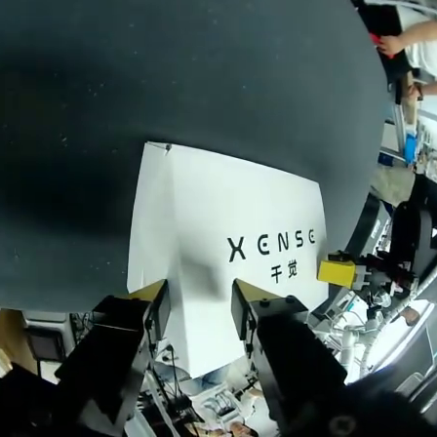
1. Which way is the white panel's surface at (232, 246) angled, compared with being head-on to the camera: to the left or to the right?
Right
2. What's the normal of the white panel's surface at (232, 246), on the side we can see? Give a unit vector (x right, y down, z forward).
x=0.62, y=-0.13, z=-0.78
